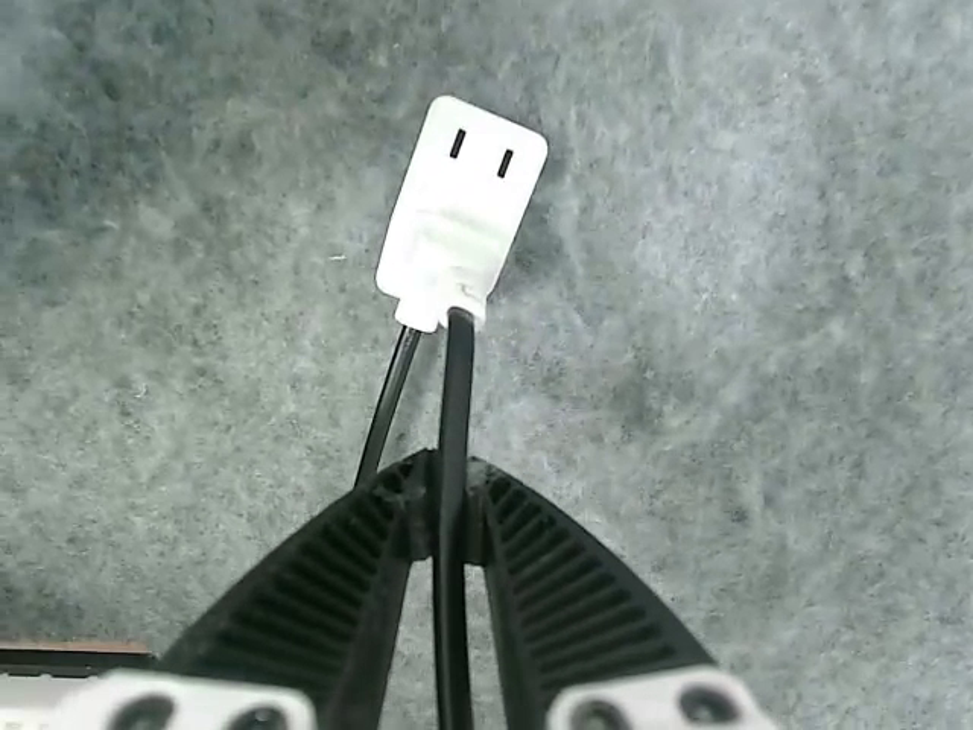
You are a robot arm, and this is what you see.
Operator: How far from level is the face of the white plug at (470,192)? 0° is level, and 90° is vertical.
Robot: 7 deg.
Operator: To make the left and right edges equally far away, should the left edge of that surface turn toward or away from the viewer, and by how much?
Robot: Turn it 3 deg away from the viewer.
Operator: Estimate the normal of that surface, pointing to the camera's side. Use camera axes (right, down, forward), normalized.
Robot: (0.08, 0.26, -0.96)
